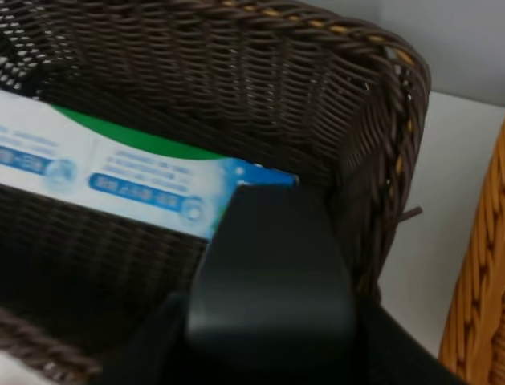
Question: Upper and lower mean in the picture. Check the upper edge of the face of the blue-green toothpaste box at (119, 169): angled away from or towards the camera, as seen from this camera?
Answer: Away

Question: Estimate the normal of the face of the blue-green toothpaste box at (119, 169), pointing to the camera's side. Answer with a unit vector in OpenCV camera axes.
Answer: x=0.12, y=-0.14, z=-0.98

